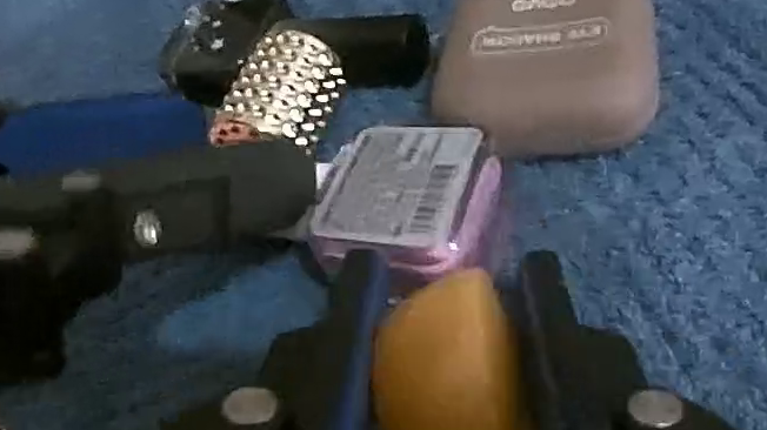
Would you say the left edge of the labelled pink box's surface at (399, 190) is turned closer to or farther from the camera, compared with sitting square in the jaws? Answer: Farther
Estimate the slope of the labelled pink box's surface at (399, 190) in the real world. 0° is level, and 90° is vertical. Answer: 4 degrees
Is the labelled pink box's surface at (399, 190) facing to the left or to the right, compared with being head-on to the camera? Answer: Left
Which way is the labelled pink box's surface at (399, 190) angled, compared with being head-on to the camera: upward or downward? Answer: Up
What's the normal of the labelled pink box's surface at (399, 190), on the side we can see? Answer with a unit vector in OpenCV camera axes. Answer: (-0.35, -0.60, -0.72)
